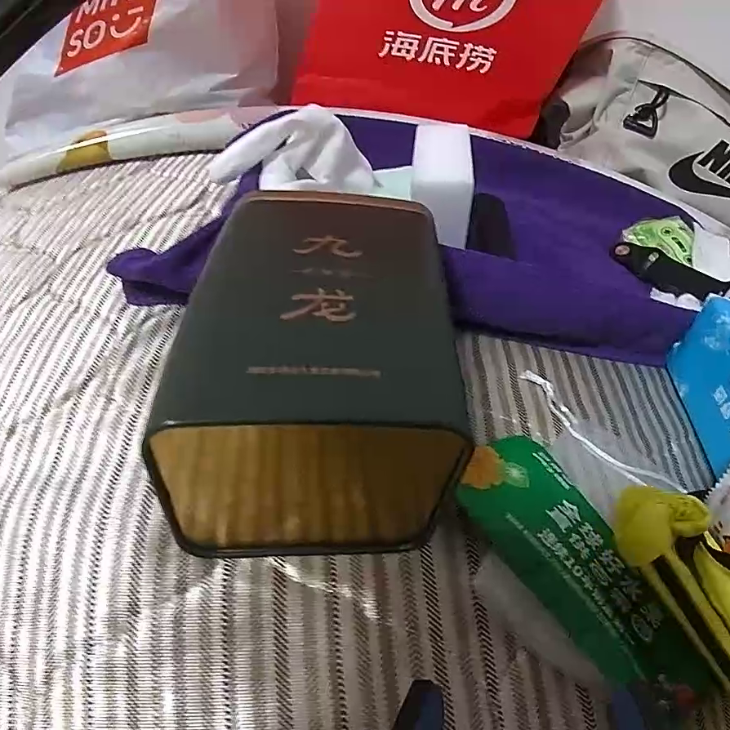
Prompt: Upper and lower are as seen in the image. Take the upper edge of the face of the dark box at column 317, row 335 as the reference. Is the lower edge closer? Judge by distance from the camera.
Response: yes

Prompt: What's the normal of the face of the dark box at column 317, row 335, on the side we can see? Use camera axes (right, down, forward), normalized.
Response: (0.13, -0.72, -0.68)

